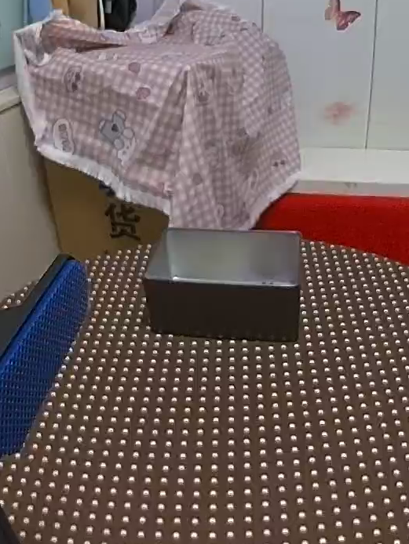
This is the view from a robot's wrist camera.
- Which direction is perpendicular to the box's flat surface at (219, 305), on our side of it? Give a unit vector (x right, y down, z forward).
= (-0.18, 0.57, -0.80)
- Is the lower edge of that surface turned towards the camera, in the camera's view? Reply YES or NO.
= NO
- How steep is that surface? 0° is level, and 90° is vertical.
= 89°
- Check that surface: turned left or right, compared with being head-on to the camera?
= left
